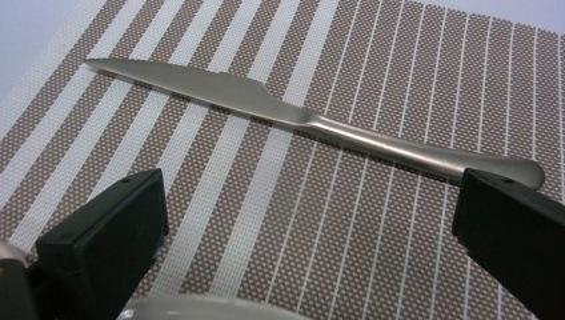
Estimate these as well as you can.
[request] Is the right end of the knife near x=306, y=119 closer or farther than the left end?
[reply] Closer.
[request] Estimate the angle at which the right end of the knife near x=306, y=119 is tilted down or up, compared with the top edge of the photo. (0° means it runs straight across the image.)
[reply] 17° down.
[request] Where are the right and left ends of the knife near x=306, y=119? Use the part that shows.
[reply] x=538, y=192 and x=87, y=50
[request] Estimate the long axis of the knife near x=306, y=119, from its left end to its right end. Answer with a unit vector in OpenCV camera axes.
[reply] [0.94, 0.32, -0.14]
